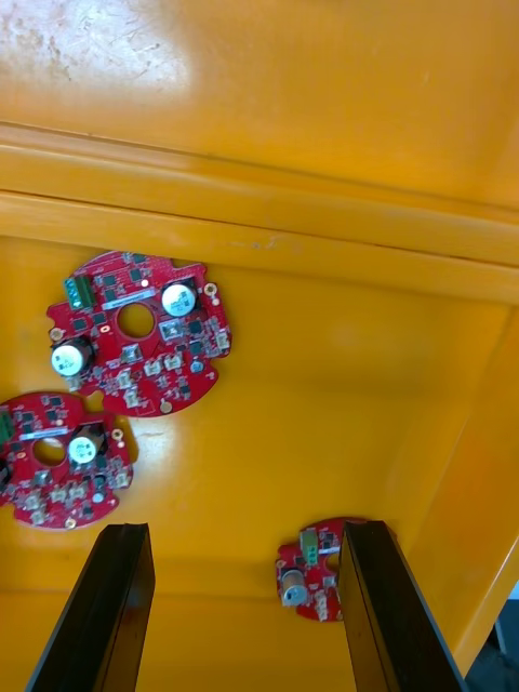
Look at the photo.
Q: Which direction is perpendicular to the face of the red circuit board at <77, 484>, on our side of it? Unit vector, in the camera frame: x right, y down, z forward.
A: [0.05, 0.24, -0.97]
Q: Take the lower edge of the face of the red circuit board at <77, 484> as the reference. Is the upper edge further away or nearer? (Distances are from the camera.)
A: nearer
